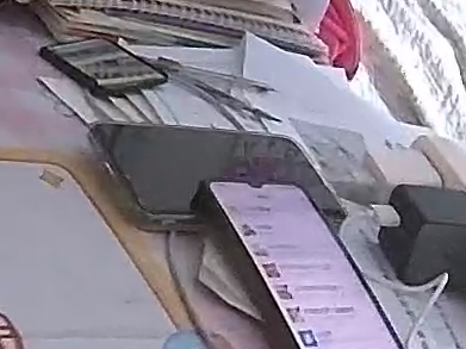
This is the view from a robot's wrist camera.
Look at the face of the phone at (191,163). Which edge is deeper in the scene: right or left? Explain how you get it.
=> Normal (right, down, forward): [0.38, -0.77, -0.51]
Result: right
